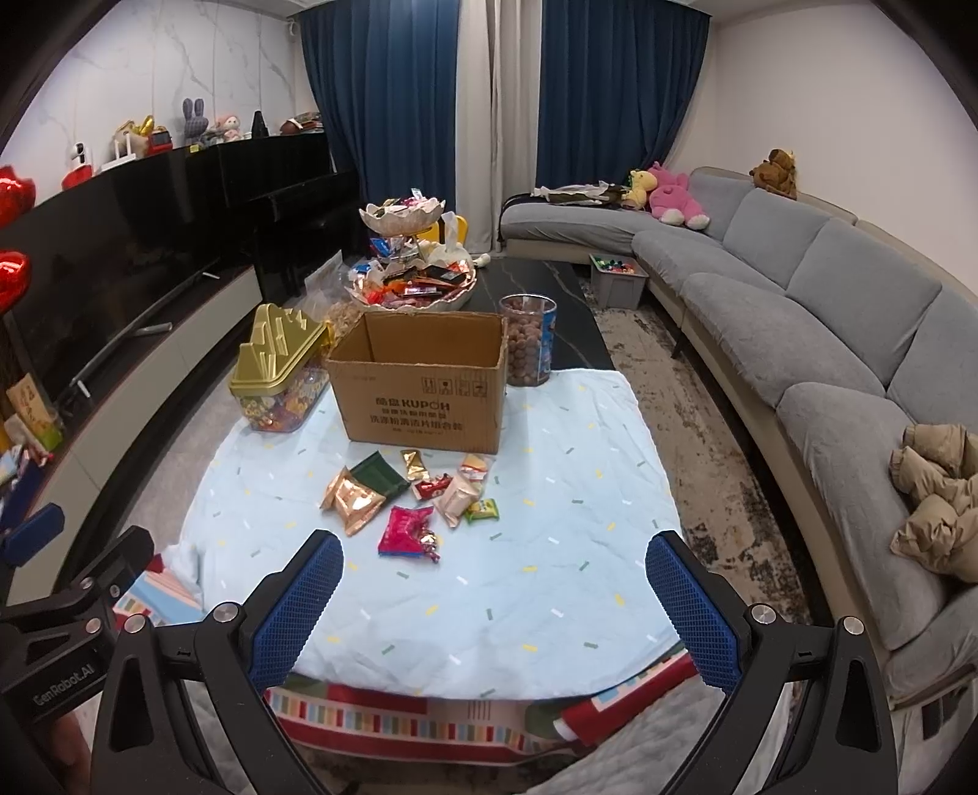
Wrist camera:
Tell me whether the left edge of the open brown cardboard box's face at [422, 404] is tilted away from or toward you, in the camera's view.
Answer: away
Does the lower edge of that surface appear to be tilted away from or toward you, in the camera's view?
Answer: away
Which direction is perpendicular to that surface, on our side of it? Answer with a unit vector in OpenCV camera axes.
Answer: [-0.12, 0.63, -0.77]
